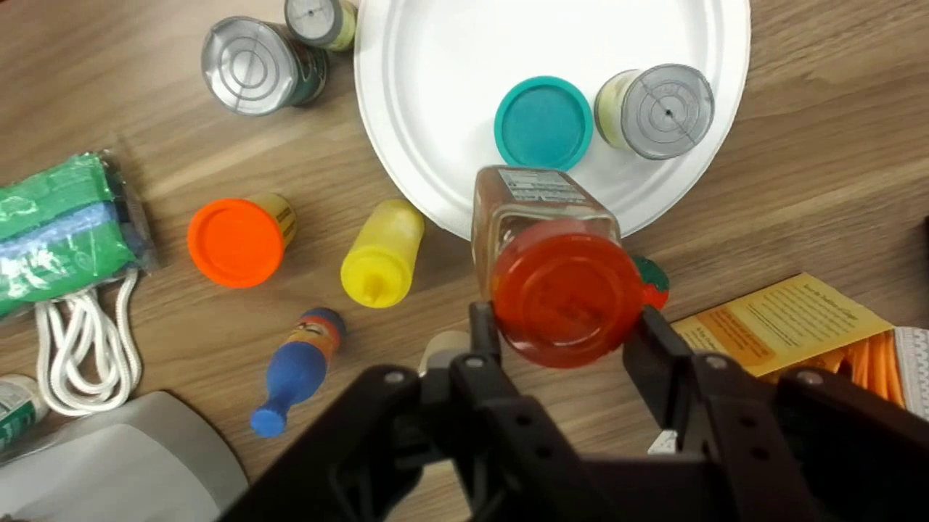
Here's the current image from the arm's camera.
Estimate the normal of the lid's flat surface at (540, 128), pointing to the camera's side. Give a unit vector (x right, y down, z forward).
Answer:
(-0.02, 0.33, -0.94)
